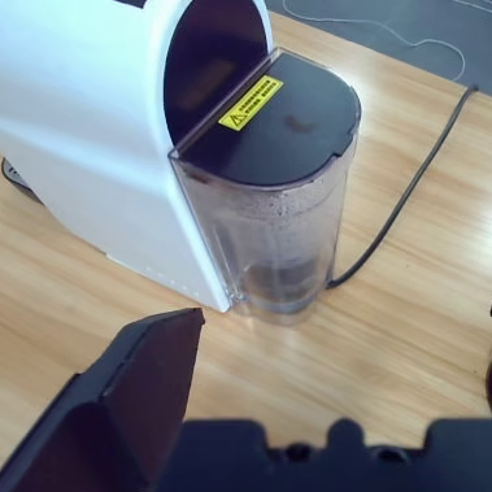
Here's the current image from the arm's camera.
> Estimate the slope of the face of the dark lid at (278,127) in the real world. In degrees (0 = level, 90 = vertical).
1 degree.
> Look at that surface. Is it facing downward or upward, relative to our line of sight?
Up.
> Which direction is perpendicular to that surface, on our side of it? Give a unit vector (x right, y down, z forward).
[-0.13, -0.58, -0.80]
